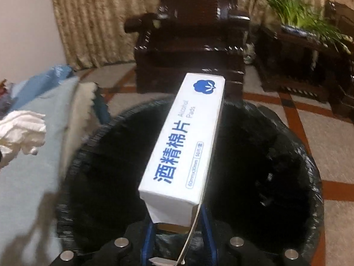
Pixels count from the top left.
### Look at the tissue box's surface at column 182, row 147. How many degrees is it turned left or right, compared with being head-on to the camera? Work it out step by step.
Normal (right, down, forward): (-0.06, -0.63, -0.78)
Result: left by 2°

